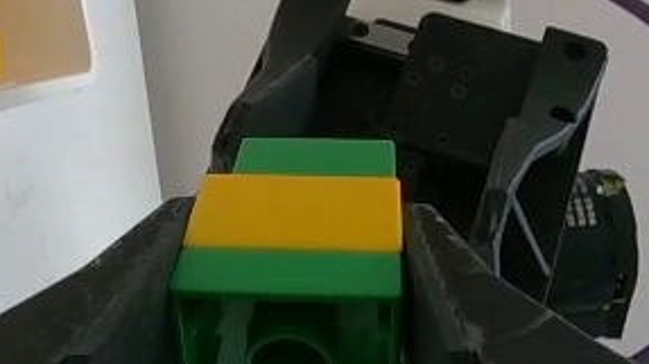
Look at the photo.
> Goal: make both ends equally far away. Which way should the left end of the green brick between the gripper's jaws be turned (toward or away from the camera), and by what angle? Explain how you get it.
Ends: left (234,154); right (395,160)
Axis, right to left (right, down, forward): x=-1.00, y=-0.04, z=0.08
Result: Turn it toward the camera by 5 deg
